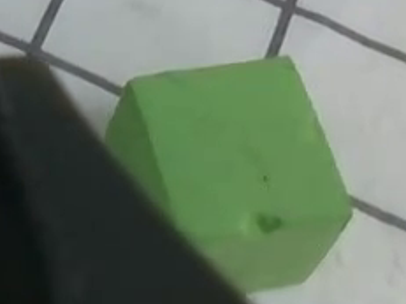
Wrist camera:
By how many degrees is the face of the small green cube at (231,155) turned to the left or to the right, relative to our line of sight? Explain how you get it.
Normal (right, down, forward): x=0.23, y=-0.43, z=-0.87
Result: 16 degrees to the right.

